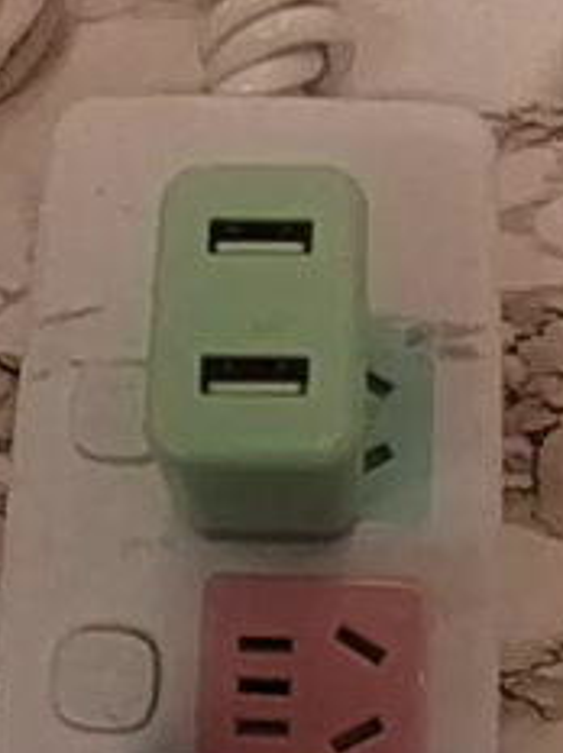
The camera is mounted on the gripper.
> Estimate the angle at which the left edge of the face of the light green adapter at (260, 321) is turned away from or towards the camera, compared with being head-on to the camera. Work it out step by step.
Normal (right, down, forward): x=0.00, y=-0.30, z=-0.95
Result: Away by 1°.
